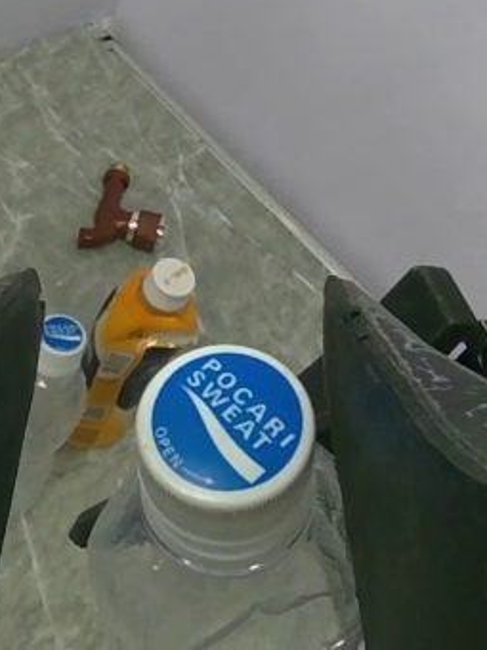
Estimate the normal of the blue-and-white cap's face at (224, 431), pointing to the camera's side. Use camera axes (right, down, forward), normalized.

[0.00, -0.50, -0.87]

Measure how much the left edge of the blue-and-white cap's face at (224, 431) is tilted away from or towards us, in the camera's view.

1° away

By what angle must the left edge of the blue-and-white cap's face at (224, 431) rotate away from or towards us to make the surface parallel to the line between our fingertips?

turn it 2° towards us

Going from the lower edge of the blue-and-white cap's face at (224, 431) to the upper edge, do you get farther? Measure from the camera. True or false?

true

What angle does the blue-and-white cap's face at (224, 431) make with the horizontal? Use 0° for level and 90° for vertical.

24°

